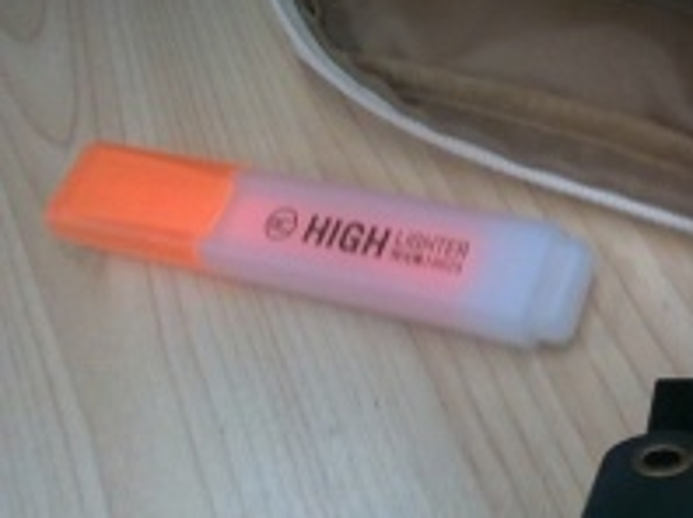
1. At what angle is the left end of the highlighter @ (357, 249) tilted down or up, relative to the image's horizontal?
up by 12 degrees
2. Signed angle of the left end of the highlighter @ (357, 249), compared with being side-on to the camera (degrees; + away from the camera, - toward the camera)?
41
